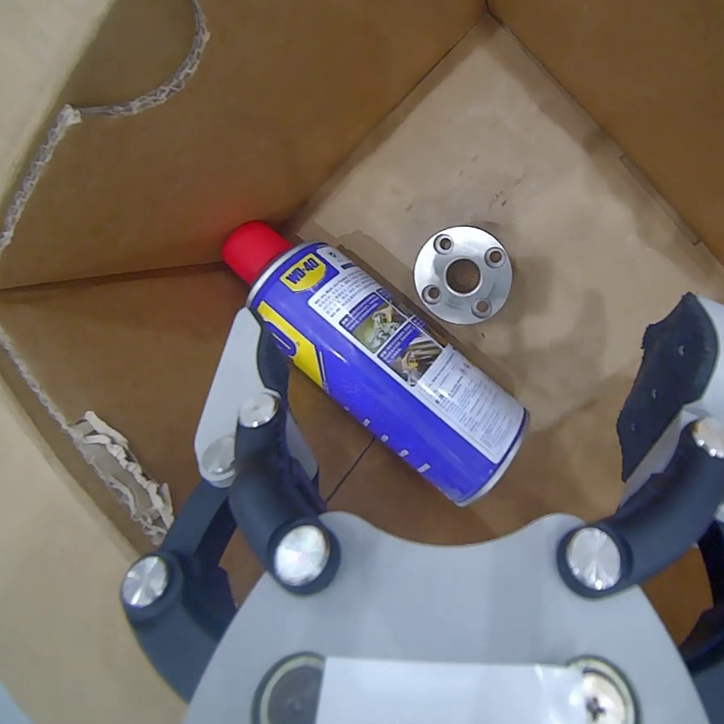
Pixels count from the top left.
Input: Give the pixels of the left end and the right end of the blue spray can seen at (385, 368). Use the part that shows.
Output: (266, 258) and (502, 475)
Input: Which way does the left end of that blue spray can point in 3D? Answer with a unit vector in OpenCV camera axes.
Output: [-0.72, -0.68, 0.11]
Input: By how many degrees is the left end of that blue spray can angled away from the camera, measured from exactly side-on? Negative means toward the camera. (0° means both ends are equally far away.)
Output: 4
